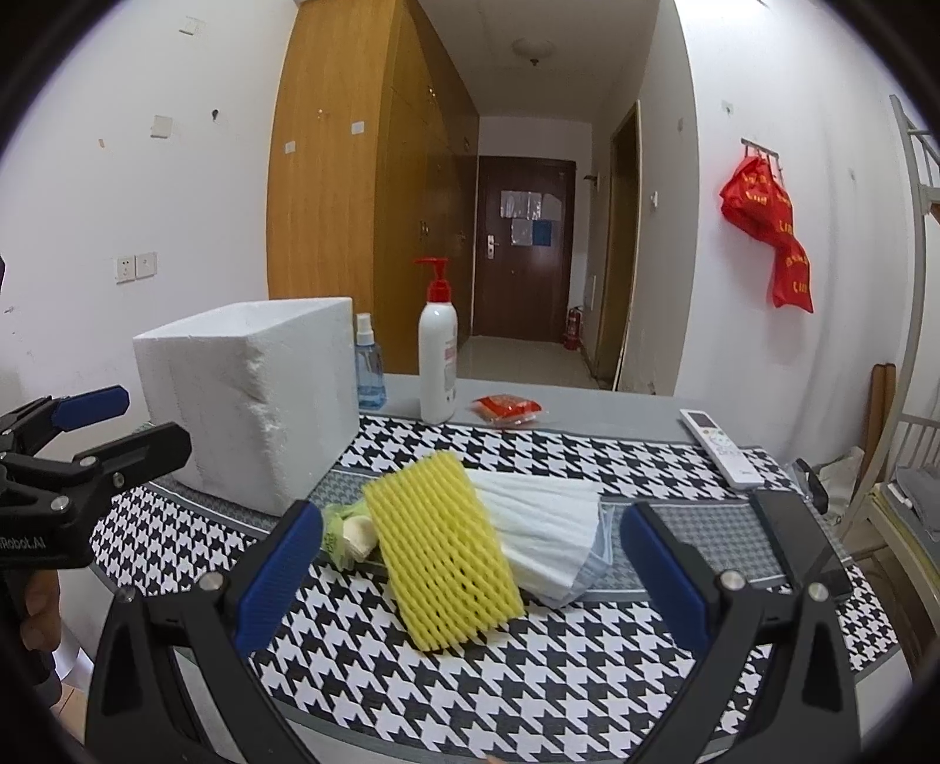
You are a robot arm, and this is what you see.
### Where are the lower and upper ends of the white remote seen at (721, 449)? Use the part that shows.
(755, 493) and (683, 406)

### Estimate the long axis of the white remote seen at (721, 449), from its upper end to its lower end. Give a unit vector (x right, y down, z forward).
[-0.12, 0.35, -0.93]

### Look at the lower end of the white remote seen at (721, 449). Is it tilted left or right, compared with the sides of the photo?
right

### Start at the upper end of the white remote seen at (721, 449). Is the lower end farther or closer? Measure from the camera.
closer

